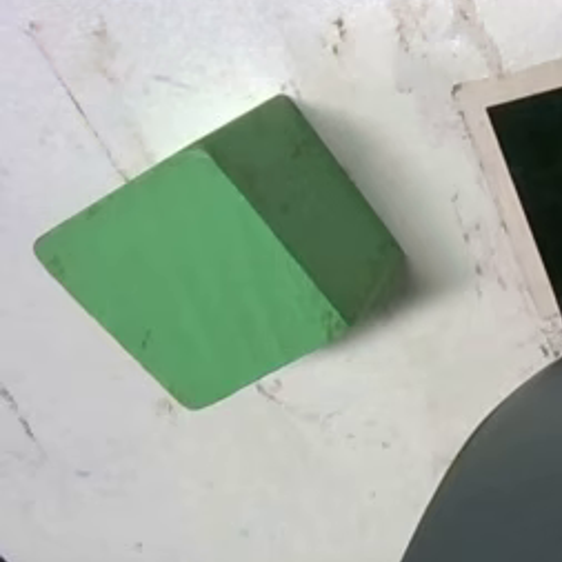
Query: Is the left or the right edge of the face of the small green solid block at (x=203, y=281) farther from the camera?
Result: the left edge
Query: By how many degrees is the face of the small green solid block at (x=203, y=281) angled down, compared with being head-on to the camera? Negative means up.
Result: 23
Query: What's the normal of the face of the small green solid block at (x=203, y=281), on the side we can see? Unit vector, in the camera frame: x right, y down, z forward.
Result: x=-0.33, y=0.36, z=-0.87
